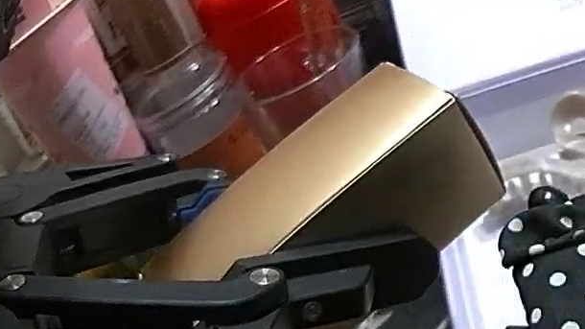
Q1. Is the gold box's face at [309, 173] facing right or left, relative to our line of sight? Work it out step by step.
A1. Normal (right, down, forward): x=-0.56, y=-0.67, z=-0.48
Result: Left.

